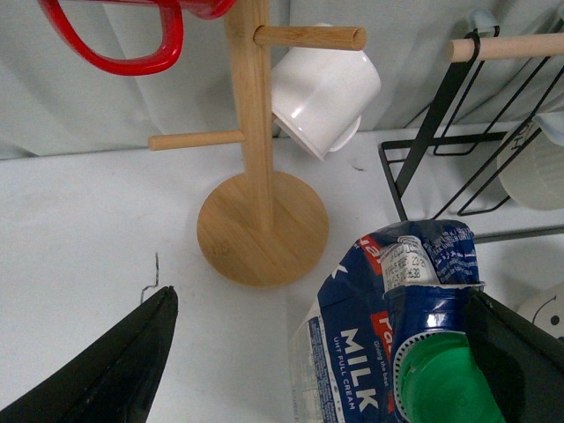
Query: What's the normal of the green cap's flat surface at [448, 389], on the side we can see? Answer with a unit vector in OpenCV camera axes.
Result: (-0.09, -0.08, -0.99)
